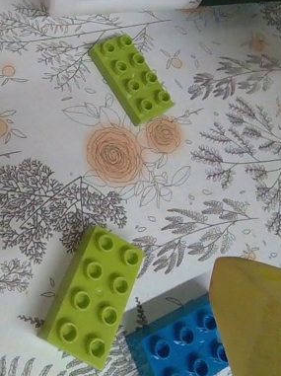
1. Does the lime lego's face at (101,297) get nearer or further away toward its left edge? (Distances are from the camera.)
Nearer.
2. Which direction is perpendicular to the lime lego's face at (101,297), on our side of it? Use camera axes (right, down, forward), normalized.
[0.44, -0.27, -0.86]
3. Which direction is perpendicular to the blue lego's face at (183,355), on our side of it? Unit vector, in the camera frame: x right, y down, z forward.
[0.44, -0.30, -0.84]
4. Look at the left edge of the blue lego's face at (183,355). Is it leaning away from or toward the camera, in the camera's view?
Toward the camera.
